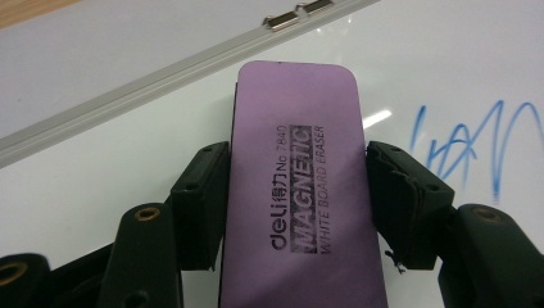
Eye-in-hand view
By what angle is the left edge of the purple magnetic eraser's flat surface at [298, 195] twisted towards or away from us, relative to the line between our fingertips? towards by 2 degrees
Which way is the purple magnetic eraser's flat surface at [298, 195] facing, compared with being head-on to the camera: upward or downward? up
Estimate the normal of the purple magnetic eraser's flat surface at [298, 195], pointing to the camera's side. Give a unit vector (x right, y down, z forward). [0.04, -0.42, -0.91]
